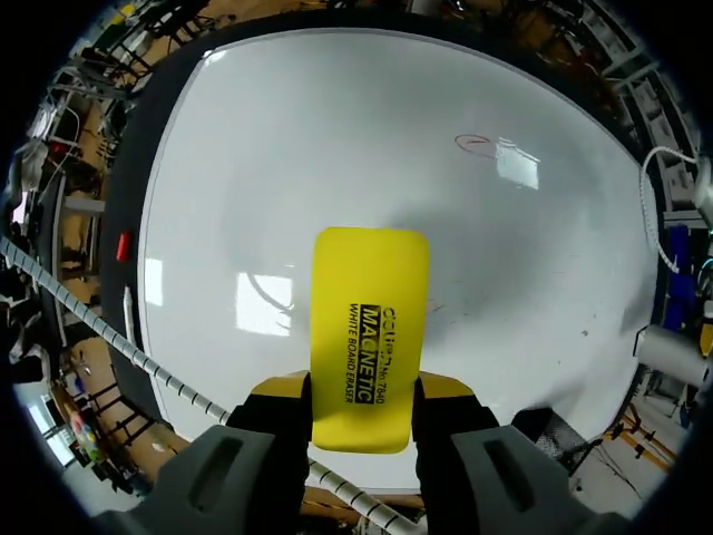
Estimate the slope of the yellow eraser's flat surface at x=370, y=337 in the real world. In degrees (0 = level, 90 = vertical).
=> 8 degrees.
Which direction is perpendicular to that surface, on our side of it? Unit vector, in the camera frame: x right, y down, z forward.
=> x=-0.03, y=-0.09, z=-1.00
